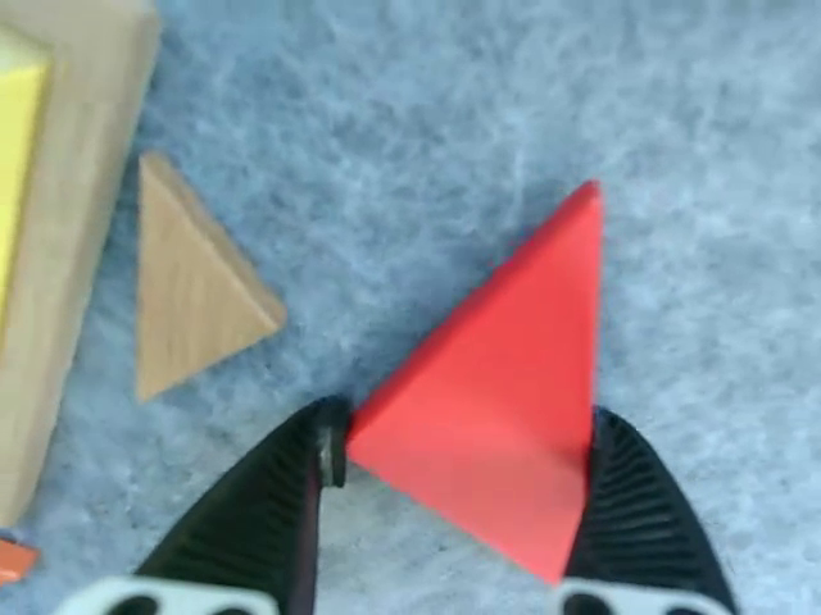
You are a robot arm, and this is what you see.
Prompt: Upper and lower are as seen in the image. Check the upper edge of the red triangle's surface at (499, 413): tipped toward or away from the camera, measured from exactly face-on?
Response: toward the camera

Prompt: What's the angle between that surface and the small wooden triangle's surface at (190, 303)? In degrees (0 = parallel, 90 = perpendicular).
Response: 3 deg

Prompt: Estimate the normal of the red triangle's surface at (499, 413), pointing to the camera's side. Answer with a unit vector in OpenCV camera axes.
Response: x=-0.10, y=0.46, z=-0.88

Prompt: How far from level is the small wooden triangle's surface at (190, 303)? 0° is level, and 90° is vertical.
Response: 4 deg

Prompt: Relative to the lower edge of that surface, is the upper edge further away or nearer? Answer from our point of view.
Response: nearer

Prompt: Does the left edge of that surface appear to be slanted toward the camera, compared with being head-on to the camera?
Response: nope

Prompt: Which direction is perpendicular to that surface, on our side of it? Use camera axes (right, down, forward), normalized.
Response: x=-0.13, y=0.48, z=-0.87

